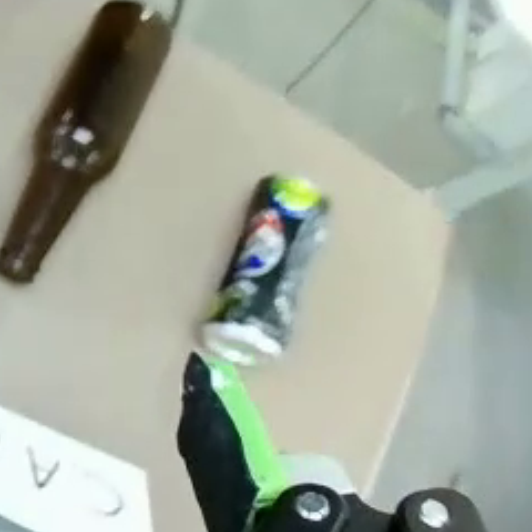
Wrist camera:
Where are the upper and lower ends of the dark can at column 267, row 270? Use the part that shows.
column 296, row 176 and column 235, row 363
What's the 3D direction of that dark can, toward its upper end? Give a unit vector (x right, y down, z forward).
x=0.28, y=-0.86, z=0.42
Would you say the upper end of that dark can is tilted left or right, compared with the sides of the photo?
Right
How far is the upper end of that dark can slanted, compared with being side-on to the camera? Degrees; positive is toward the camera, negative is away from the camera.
-25
